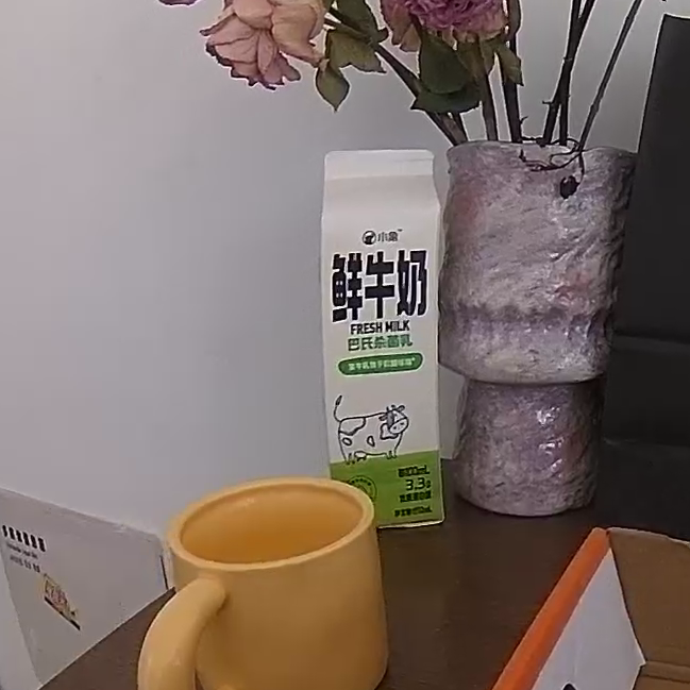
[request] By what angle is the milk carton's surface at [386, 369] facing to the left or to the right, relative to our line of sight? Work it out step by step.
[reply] Normal (right, down, forward): (0.04, 0.16, -0.99)
Result: 5 degrees right
